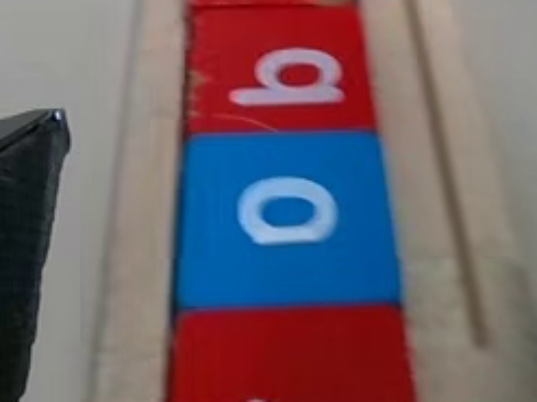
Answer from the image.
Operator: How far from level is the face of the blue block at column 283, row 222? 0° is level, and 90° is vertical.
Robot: 0 deg
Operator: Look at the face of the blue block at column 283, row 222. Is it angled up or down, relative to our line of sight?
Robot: Up
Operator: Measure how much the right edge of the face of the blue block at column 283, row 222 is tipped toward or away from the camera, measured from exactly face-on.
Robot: 1 deg toward the camera
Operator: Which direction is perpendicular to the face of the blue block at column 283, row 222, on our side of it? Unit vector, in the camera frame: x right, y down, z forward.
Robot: x=-0.03, y=-0.60, z=-0.80
